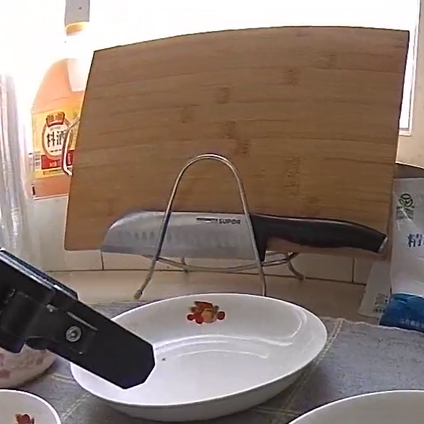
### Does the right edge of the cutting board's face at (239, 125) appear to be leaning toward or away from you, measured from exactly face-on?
toward me

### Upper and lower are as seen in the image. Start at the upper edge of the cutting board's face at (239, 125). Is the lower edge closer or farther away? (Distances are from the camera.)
closer

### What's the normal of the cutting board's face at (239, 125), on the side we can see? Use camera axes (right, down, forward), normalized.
(-0.37, -0.14, -0.92)

